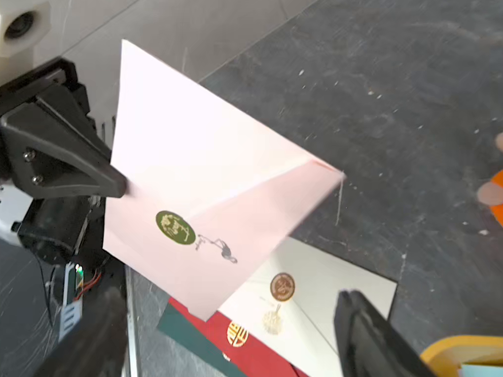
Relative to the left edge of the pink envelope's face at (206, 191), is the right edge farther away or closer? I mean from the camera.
closer
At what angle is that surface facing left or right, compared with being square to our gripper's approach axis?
22° left
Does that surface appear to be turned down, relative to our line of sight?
yes
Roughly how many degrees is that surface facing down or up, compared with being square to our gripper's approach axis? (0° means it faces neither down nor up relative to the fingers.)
7° down
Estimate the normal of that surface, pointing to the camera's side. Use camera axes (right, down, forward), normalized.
[-0.35, 0.65, -0.67]
